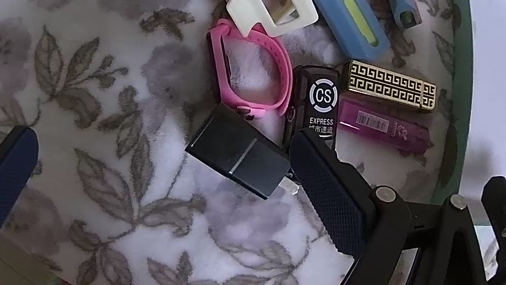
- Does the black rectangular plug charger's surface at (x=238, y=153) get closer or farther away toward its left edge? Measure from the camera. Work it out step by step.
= Normal (right, down, forward): x=0.20, y=0.07, z=-0.98
Result: Closer
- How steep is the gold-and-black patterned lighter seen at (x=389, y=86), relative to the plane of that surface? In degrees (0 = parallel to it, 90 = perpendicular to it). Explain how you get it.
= Ends: right (x=436, y=101); left (x=341, y=72)
Axis, left to right (right, down, forward): x=0.95, y=0.28, z=0.16
Other normal: x=0.20, y=0.07, z=-0.98
Result: 3°
